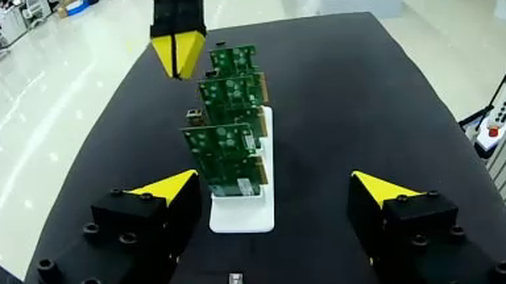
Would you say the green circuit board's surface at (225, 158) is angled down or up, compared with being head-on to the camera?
down
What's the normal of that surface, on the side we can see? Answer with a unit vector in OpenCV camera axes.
x=-0.02, y=0.72, z=-0.70
